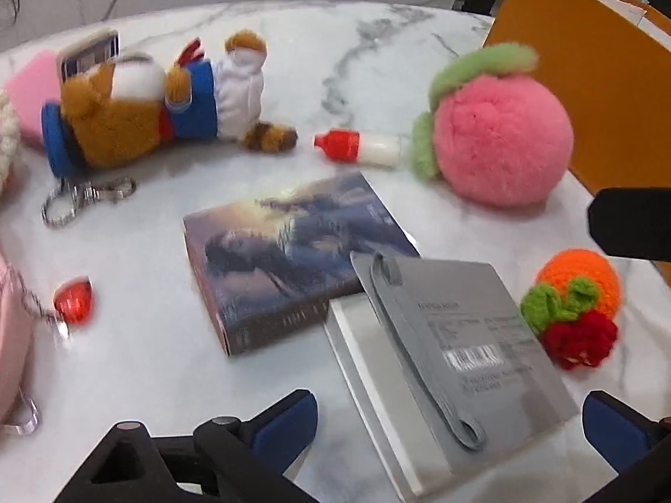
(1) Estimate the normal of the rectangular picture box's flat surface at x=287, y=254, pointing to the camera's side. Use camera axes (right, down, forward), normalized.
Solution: x=0.15, y=-0.56, z=-0.81
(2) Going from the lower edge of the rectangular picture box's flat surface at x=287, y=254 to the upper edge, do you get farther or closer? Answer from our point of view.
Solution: Farther
